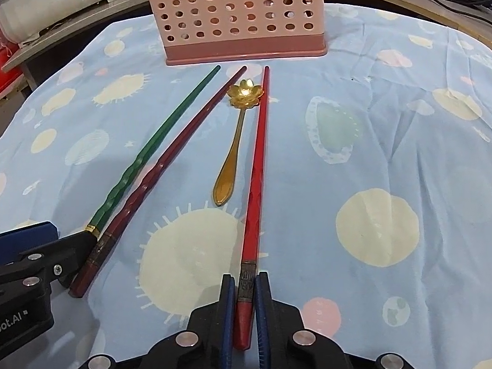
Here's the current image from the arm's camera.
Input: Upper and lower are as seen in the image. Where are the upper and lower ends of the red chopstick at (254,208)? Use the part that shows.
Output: (266,66) and (240,350)
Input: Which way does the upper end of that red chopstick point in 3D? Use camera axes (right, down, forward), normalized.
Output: (0.09, -0.75, 0.66)
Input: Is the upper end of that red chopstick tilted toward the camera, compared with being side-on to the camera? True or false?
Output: False.
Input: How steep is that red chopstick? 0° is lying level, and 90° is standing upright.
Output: 1°.
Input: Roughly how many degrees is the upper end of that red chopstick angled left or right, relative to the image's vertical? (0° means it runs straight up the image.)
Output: Right by 5°.
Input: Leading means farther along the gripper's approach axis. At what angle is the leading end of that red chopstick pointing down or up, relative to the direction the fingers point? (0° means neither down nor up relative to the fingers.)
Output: Up by 40°.
